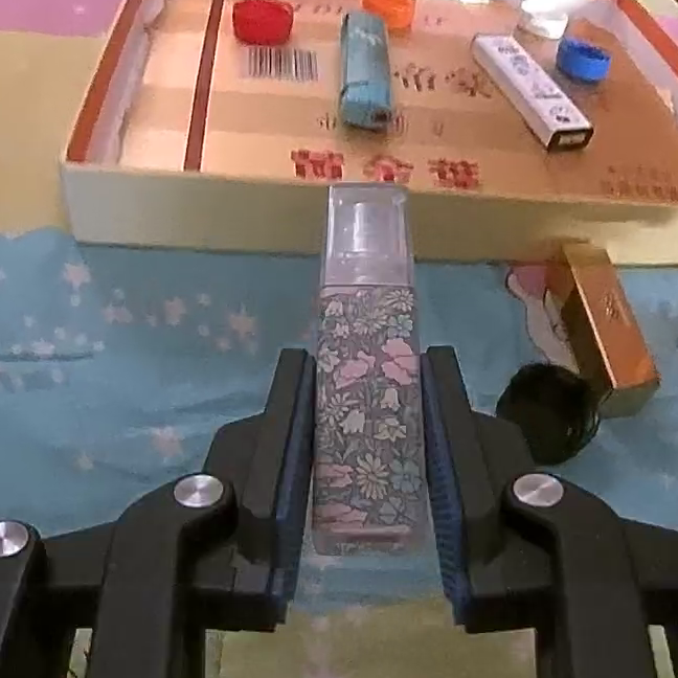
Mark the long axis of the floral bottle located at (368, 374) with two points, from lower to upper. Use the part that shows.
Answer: (372, 563) and (364, 183)
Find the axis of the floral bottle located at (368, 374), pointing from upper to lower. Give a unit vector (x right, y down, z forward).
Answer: x=-0.01, y=0.86, z=-0.52
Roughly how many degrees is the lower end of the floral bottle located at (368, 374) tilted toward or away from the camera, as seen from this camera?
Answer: Toward by 31 degrees.
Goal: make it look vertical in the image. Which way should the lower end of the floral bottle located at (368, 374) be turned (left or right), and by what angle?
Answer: Turn it left by 1 degree.
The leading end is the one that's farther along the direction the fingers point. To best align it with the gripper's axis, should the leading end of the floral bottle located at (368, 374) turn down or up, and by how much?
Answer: Turn it down by 31 degrees.
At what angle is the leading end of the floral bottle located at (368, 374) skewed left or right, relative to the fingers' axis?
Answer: Left by 1 degree.
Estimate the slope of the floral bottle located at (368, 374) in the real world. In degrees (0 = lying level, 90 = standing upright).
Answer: 4 degrees.
